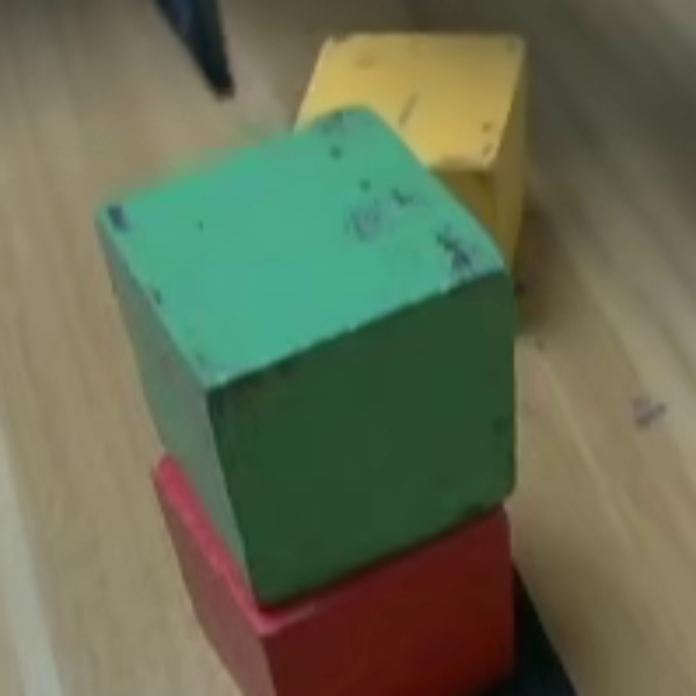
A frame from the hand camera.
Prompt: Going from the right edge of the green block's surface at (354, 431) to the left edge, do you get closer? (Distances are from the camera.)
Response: yes

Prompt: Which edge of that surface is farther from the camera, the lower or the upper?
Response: the lower edge

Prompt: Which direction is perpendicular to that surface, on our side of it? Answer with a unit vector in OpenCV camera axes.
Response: x=0.40, y=0.52, z=-0.76

